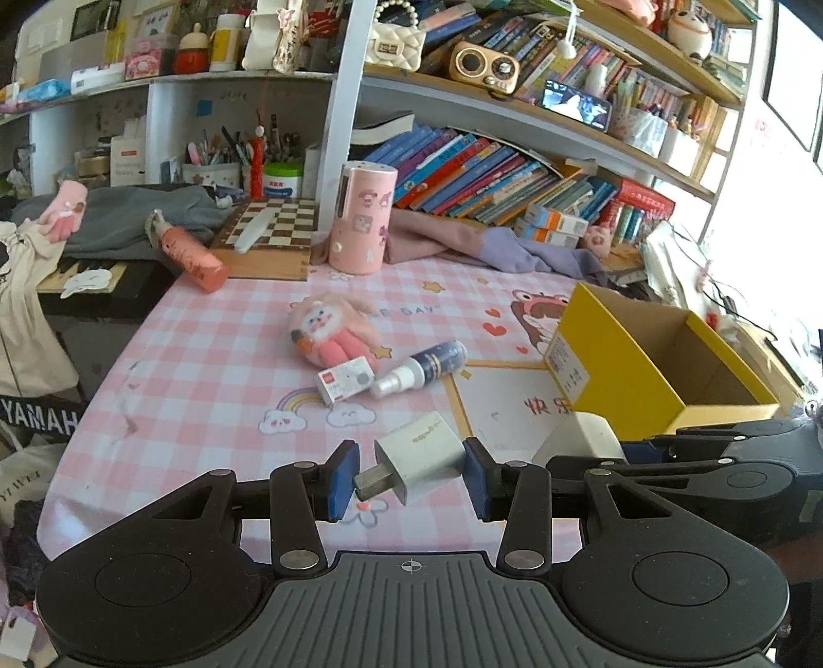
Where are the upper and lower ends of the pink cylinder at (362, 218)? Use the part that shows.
(370, 162) and (355, 274)
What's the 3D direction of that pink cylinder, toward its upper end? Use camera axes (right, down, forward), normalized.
(0.17, -0.82, -0.54)
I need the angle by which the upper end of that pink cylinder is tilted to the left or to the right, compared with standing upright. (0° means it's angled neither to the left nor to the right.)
to the left by 1 deg
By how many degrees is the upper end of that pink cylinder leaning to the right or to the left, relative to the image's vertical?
to the right by 8 deg
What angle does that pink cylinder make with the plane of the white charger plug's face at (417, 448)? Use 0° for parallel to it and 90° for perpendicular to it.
79 deg
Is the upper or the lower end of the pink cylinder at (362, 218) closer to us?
the upper end
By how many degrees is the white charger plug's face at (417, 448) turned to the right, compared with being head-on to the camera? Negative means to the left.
4
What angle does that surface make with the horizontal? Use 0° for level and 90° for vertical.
12 deg
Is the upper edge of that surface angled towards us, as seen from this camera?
no
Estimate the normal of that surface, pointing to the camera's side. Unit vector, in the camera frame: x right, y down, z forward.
(0.05, -0.74, -0.67)
